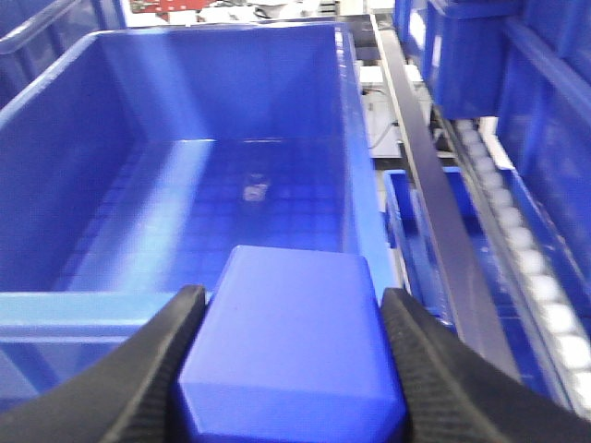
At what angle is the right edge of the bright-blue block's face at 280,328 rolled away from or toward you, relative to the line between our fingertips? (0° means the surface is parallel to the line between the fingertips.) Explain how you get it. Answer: Normal (right, down, forward): [0.06, -0.90, -0.43]
Line between the fingertips: [1.00, 0.02, 0.02]
Result: 2° away
